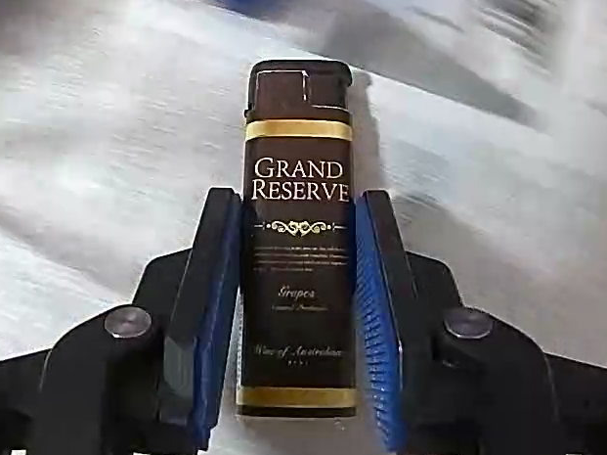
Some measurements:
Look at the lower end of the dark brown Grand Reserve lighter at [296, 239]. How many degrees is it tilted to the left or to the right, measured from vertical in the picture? 1 deg to the left
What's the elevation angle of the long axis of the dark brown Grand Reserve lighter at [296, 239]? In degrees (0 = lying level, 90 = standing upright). 0 deg
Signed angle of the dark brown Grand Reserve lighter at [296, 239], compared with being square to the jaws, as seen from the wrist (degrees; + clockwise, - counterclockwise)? 1
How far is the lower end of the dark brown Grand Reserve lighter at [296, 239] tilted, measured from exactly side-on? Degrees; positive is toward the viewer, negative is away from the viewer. 8
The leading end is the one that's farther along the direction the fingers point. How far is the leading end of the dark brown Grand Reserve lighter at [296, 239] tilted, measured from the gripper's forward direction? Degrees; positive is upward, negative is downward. 50
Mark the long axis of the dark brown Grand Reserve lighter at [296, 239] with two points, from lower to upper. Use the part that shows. [293, 416] and [299, 60]
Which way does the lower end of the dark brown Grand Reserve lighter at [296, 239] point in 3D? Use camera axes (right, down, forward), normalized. (-0.01, 0.99, -0.15)
